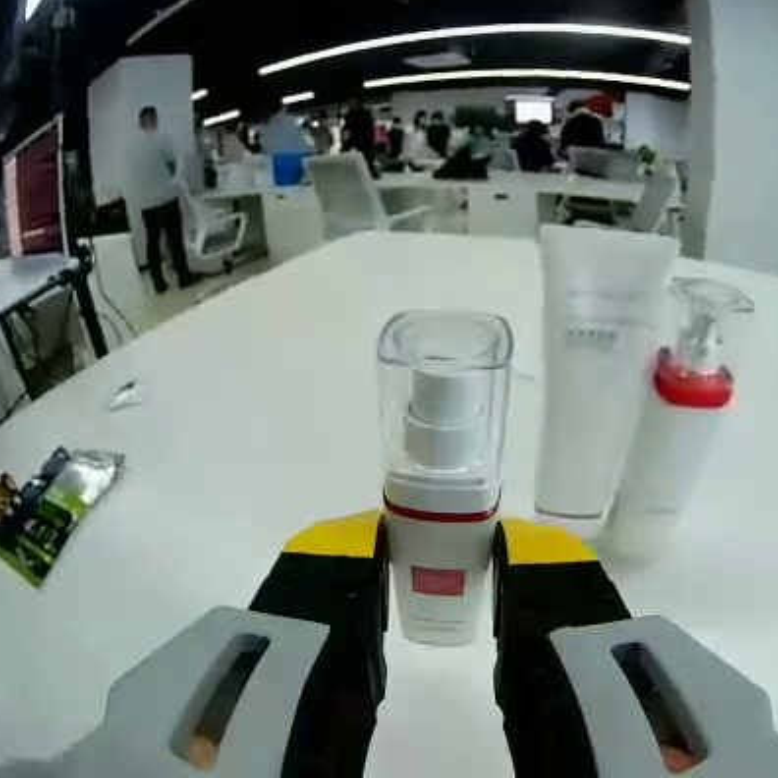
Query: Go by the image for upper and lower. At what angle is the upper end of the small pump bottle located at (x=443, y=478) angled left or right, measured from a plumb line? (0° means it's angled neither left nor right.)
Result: 3° right
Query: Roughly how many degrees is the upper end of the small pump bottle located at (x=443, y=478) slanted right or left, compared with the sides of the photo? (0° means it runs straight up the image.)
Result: 2° right
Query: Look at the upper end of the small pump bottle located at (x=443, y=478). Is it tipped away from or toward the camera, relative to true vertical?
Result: Away
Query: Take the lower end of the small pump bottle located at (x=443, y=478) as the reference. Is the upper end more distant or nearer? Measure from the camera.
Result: Nearer
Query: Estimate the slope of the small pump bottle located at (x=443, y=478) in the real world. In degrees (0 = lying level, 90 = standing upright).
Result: 78°
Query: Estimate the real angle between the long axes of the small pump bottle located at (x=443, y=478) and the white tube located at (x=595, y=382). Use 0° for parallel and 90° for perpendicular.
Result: 6°
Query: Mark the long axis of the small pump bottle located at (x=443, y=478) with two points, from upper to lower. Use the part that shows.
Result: (x=449, y=311) and (x=436, y=643)
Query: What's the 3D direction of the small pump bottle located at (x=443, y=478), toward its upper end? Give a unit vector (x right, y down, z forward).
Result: x=-0.01, y=-0.93, z=-0.38
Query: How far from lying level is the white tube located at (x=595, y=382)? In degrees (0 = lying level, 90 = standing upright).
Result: 84°
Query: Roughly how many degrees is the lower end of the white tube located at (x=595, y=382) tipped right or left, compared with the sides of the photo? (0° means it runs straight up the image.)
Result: 7° left
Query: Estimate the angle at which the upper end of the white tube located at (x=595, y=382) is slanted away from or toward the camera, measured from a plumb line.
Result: 5° away
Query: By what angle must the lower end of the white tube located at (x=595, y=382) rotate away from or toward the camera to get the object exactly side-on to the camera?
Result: Turn it 30° toward the camera
